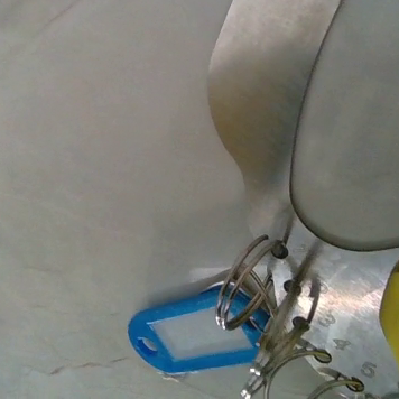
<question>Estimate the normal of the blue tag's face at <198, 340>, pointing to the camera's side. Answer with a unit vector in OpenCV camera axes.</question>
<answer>[-0.43, 0.44, -0.79]</answer>
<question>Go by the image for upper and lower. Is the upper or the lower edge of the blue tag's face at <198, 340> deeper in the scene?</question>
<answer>the lower edge</answer>
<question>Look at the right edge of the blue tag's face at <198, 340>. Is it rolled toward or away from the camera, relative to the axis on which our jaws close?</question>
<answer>toward the camera</answer>
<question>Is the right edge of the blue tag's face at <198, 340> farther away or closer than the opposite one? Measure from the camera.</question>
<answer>closer</answer>
